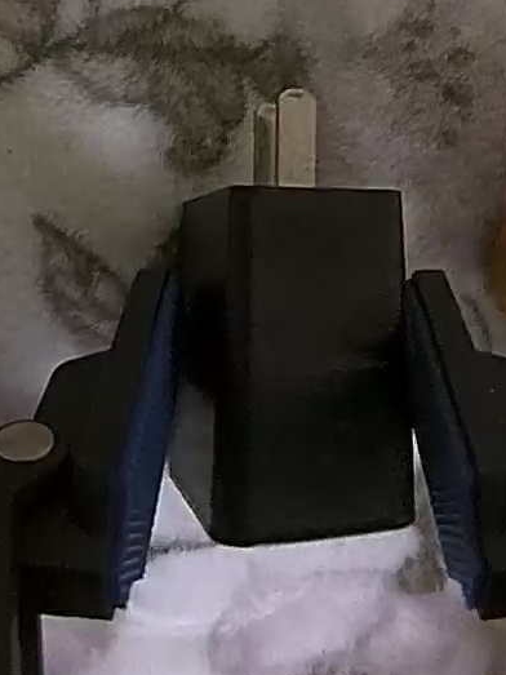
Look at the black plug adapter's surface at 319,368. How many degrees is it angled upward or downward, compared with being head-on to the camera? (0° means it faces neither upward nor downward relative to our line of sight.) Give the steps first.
Normal (right, down, forward): [0.30, 0.03, -0.95]
Result: Downward by 4 degrees.
